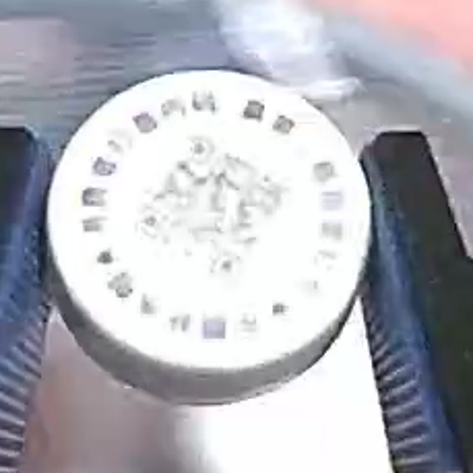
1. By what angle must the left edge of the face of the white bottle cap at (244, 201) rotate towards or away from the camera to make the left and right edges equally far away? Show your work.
Normal (right, down, forward): [0.09, -0.30, -0.95]
Result: Turn it away from the camera by 6°
